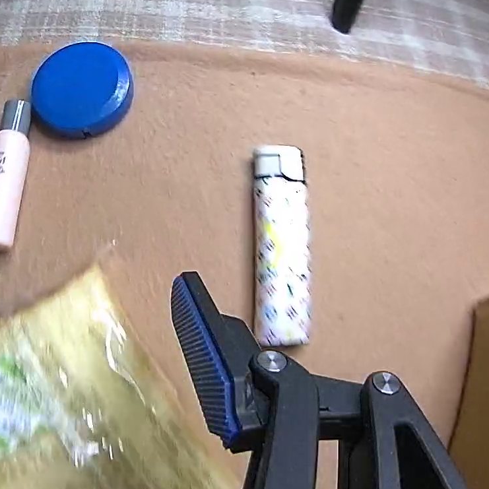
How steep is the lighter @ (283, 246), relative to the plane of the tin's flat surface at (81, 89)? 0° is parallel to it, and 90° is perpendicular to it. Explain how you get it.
Ends: upper (278, 144); lower (279, 347)
Axis, lower to upper (right, down, forward): [0.00, -0.99, 0.17]
Other normal: [0.14, -0.14, -0.98]
Result: 2°.
